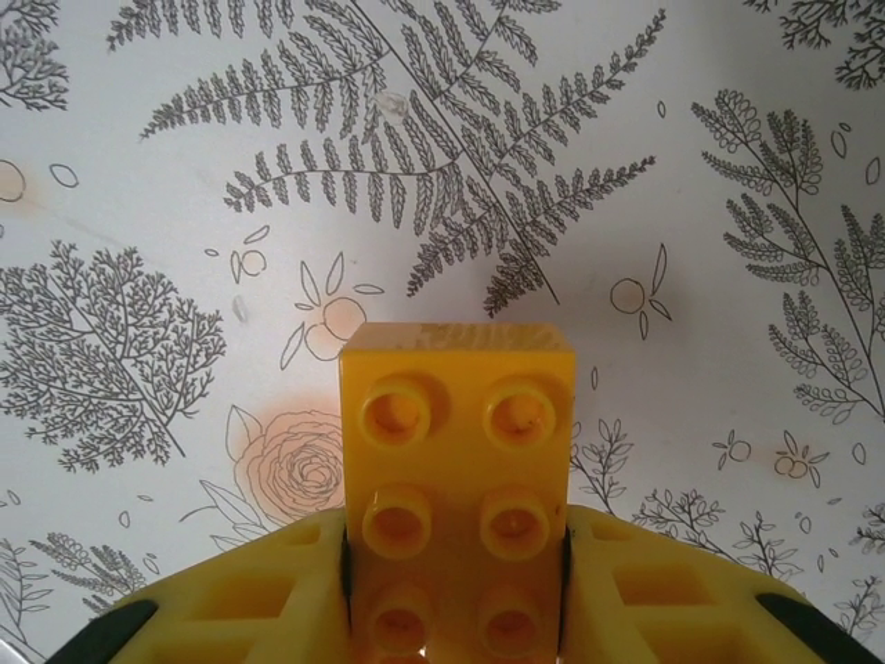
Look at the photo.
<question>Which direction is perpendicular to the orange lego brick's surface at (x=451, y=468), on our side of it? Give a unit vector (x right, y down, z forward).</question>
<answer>(-0.02, 0.18, -0.98)</answer>
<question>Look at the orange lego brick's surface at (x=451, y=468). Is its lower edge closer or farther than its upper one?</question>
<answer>Farther</answer>
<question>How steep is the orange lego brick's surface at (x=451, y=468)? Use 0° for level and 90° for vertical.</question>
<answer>7°</answer>
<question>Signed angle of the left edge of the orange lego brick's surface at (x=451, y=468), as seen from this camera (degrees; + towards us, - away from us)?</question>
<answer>0</answer>
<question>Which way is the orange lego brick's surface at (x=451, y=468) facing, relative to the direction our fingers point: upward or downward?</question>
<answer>Up</answer>
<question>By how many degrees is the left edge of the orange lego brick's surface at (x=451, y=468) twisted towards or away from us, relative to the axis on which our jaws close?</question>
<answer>1° away</answer>
